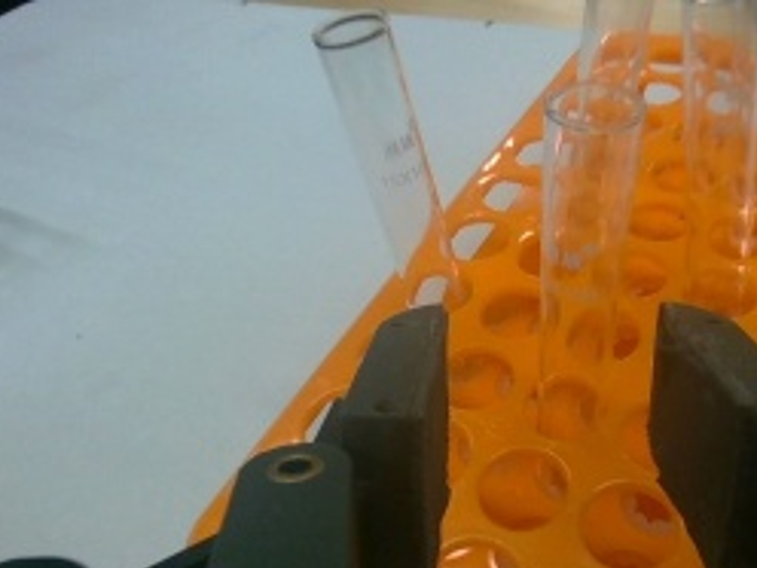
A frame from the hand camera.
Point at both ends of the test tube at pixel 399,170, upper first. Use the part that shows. 353,14 and 441,308
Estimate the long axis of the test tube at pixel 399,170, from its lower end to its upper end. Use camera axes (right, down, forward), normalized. (-0.25, -0.66, -0.71)
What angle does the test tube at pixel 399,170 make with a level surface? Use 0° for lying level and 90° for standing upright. 84 degrees.
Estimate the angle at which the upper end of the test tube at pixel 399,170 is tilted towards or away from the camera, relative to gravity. Towards the camera by 6 degrees.
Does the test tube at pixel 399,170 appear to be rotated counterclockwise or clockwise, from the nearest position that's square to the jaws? Counterclockwise.
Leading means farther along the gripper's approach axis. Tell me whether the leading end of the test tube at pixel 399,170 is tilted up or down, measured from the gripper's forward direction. Down.
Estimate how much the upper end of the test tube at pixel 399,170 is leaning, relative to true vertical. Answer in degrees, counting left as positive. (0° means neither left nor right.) 1
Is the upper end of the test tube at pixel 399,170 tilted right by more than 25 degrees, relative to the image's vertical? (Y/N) N
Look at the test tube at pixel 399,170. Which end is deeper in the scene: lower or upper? The lower end.
